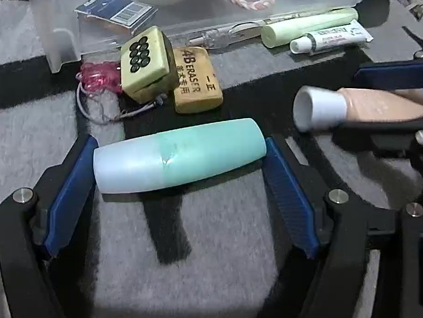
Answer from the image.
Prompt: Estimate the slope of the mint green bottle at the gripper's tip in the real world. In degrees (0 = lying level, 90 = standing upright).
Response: 2 degrees

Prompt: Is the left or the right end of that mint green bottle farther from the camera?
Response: right

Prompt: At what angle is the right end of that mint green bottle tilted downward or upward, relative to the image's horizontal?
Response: up by 13 degrees

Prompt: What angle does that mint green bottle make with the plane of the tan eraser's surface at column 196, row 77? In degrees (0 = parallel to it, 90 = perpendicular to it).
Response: 1 degree

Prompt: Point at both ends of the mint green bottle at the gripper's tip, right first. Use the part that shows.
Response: column 263, row 134 and column 93, row 173

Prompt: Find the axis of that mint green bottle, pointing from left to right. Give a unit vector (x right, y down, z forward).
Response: [0.94, -0.24, 0.25]

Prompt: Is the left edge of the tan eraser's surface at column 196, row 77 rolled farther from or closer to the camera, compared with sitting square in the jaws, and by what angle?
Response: closer by 2 degrees

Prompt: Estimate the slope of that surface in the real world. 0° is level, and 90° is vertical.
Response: 2 degrees

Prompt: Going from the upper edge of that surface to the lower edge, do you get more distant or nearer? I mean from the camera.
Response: nearer

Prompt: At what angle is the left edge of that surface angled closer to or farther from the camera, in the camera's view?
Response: closer by 6 degrees

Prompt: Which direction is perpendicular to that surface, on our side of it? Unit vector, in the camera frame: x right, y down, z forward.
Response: [0.13, -0.47, -0.87]

